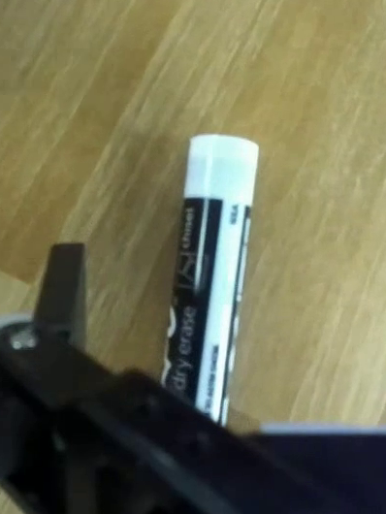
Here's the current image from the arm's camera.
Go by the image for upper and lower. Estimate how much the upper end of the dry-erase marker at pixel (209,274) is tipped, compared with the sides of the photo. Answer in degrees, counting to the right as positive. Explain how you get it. Ends: upper (225,135); lower (192,419)
Result: 7
